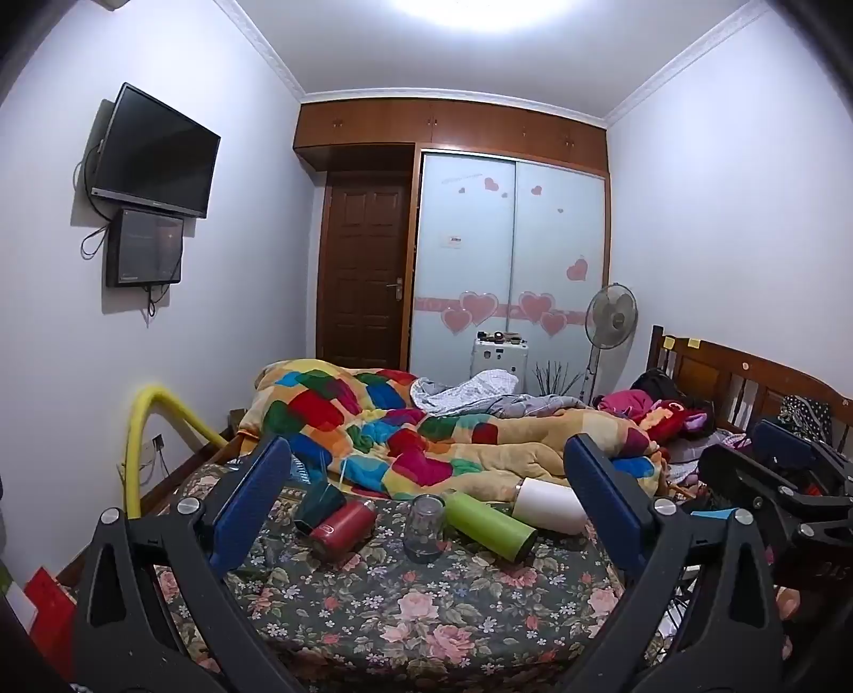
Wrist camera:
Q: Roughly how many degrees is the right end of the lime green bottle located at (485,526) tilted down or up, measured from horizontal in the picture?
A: 32 deg down
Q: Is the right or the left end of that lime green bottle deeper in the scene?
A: the left end
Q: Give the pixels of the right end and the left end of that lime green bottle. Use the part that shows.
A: (529,552) and (442,497)
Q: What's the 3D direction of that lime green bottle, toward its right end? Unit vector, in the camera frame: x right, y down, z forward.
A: (0.67, 0.22, -0.71)
